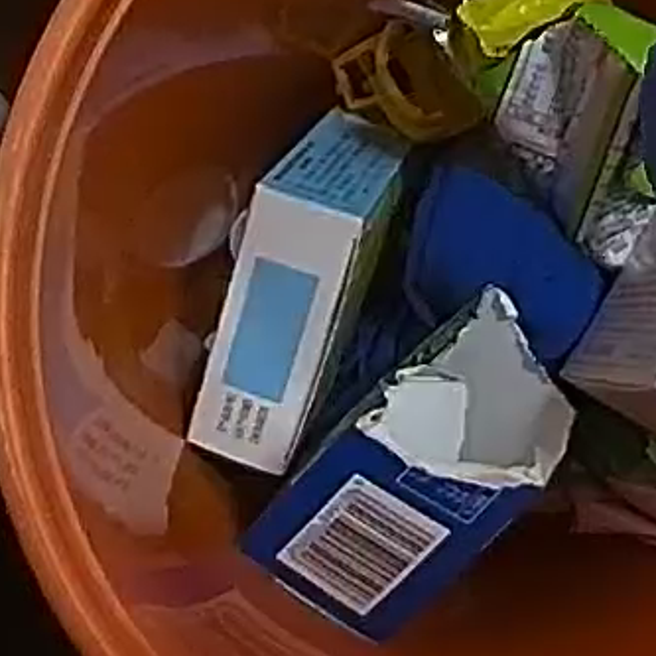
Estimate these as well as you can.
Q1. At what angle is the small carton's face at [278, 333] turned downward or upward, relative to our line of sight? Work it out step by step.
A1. Normal (right, down, forward): (-0.26, 0.35, -0.90)
Result: down by 22 degrees

